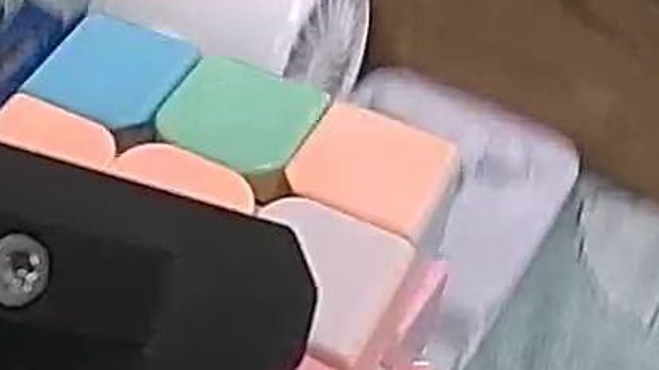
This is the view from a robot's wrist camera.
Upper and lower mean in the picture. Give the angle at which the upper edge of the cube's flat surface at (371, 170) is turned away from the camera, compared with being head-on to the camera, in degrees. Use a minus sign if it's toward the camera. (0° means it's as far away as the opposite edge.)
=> 32
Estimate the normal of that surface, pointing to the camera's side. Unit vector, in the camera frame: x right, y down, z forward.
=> (0.05, -0.51, -0.86)
